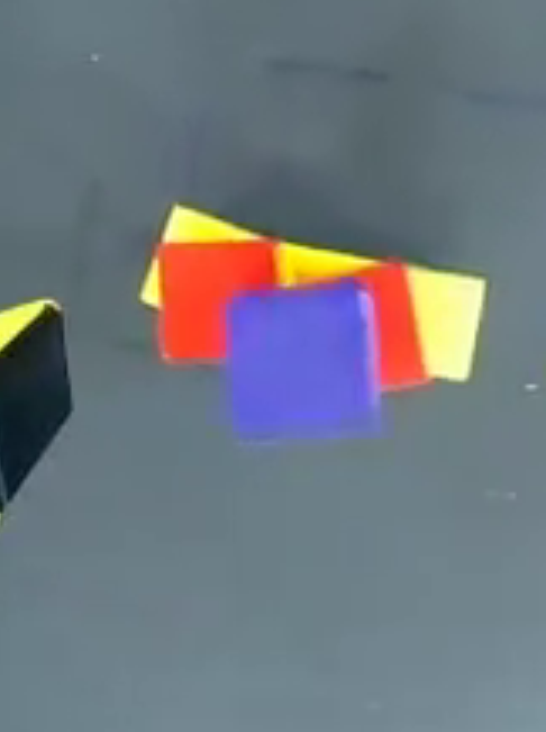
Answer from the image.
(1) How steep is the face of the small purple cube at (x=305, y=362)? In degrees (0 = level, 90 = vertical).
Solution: 7 degrees
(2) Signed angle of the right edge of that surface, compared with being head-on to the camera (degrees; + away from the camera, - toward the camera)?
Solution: -8
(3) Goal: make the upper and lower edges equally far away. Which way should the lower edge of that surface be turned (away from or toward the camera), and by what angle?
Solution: turn it toward the camera by 6 degrees
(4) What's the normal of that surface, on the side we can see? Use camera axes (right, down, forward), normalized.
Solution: (-0.18, 0.11, -0.98)
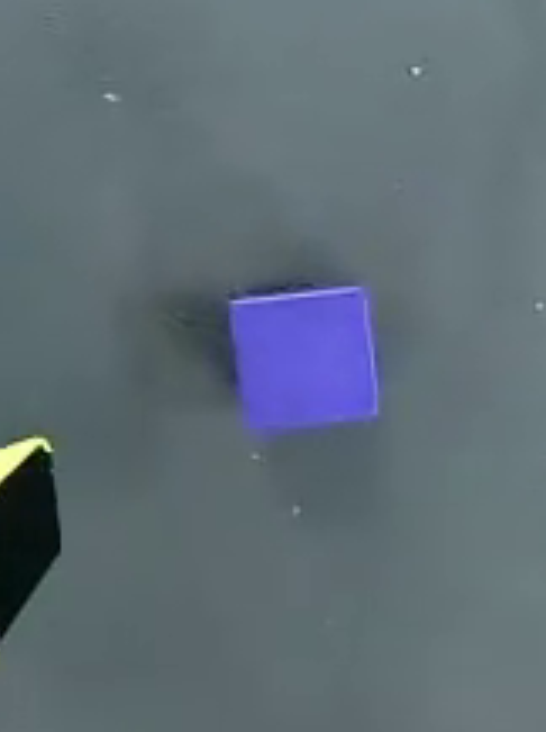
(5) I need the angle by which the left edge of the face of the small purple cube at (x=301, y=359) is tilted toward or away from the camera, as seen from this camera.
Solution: away by 1 degree
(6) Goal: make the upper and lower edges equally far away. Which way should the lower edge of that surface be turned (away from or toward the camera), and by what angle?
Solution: turn it toward the camera by 7 degrees
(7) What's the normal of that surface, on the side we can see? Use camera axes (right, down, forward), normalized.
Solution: (-0.06, 0.13, -0.99)
